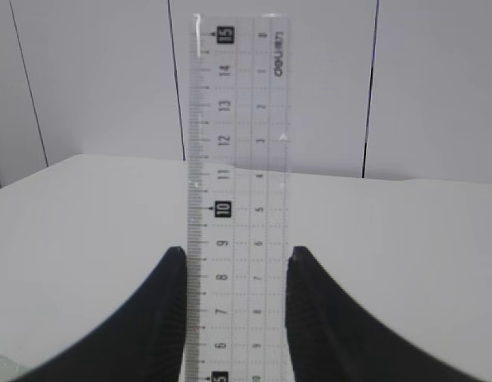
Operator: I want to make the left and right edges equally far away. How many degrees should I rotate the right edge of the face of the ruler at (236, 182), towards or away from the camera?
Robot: turn it 1° towards the camera
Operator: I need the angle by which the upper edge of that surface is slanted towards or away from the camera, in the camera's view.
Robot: 6° towards the camera
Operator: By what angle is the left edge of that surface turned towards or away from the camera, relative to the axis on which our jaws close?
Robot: 0°
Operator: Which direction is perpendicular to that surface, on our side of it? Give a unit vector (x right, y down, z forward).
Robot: x=0.05, y=0.12, z=-0.99
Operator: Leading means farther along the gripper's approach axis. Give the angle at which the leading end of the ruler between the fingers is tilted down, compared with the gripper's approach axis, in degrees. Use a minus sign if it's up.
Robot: -70
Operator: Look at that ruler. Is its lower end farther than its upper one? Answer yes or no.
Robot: yes
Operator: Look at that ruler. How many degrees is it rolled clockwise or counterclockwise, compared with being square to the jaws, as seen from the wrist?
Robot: 2° counterclockwise
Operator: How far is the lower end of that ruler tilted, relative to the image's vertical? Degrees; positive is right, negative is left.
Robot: 2
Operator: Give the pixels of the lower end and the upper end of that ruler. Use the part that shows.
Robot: (243, 381) and (231, 15)
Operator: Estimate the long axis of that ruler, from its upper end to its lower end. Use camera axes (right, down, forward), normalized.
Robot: x=0.03, y=0.99, z=0.12
